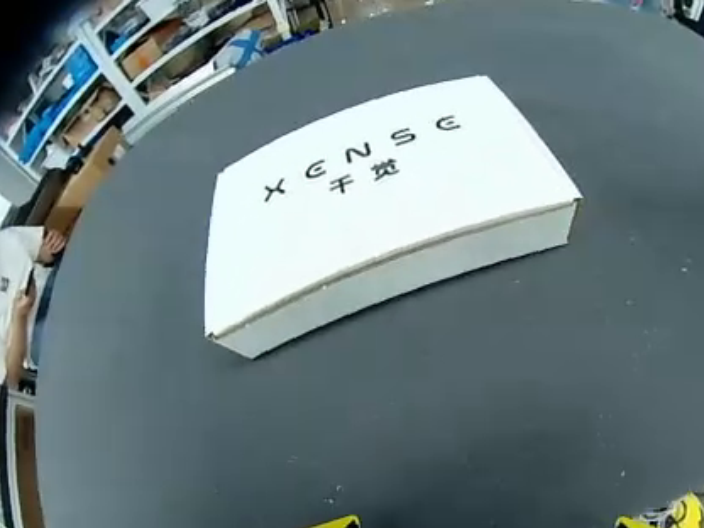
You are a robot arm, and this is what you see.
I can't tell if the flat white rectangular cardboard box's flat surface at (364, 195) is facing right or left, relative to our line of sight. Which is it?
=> left
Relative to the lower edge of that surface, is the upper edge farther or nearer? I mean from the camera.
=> farther
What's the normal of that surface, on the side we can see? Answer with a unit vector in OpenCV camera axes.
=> (-0.34, -0.51, -0.79)
